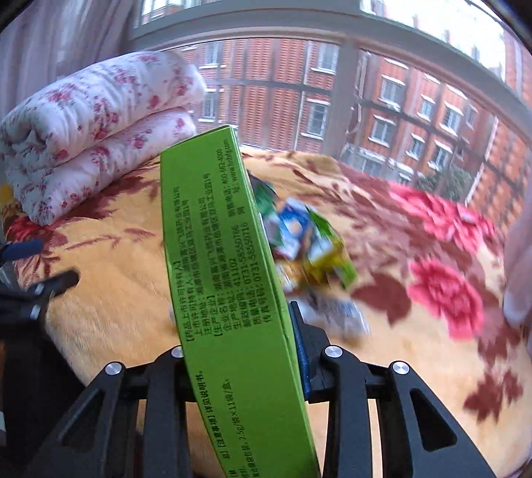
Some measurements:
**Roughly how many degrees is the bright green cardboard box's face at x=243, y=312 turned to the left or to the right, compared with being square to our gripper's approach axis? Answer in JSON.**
{"direction": "left", "degrees": 5}

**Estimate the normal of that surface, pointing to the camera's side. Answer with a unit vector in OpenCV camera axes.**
[-0.04, -0.32, -0.95]

